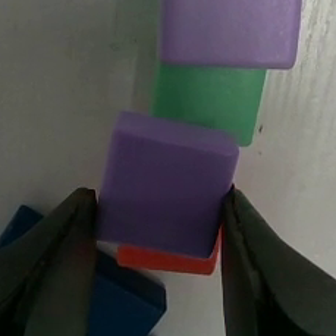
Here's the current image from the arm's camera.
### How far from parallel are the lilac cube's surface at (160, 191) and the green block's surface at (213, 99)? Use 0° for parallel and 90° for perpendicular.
3 degrees

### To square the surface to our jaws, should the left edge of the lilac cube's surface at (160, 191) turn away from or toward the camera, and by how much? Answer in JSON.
{"turn": "away", "degrees": 2}

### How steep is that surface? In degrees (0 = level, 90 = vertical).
2 degrees

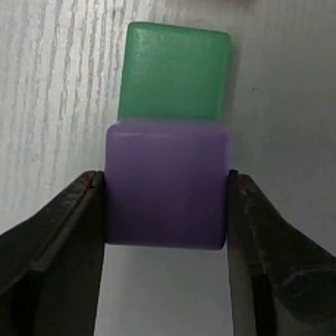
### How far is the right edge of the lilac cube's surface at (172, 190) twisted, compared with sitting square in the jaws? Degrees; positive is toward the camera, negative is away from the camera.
1

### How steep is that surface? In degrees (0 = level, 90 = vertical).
4 degrees

